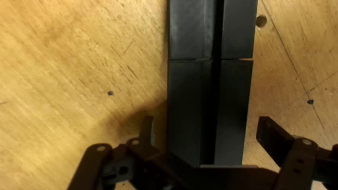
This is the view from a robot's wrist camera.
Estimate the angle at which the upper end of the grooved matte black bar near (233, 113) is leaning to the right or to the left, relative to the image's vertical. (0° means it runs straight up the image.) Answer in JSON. {"direction": "right", "degrees": 7}
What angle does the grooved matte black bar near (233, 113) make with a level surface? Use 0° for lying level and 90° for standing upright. 0°.
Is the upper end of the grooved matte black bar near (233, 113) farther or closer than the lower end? Closer.
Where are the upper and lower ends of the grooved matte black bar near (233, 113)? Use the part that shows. (239, 60) and (226, 167)
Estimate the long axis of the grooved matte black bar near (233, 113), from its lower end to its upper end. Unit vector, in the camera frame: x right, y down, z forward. [0.04, -0.98, -0.22]
